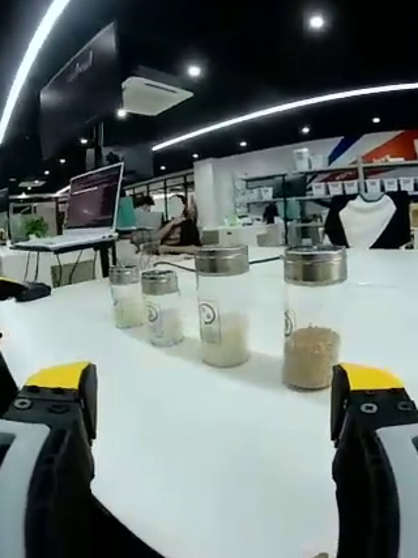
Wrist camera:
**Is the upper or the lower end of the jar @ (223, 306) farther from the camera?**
the lower end

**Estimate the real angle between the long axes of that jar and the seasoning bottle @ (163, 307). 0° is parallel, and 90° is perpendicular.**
5 degrees

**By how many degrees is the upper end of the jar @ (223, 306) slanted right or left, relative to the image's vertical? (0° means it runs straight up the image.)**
left by 1 degree

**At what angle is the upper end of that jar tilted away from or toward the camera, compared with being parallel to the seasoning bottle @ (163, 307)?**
toward the camera by 1 degree

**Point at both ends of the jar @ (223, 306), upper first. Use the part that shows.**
(221, 247) and (224, 366)

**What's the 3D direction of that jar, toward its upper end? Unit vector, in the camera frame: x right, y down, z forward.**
(-0.03, -0.99, -0.16)

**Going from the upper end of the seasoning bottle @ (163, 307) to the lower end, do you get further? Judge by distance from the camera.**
yes

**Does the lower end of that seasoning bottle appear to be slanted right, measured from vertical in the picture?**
yes

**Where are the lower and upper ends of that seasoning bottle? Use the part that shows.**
(168, 345) and (157, 269)

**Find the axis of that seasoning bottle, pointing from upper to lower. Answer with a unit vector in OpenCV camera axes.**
(0.11, 0.98, 0.15)

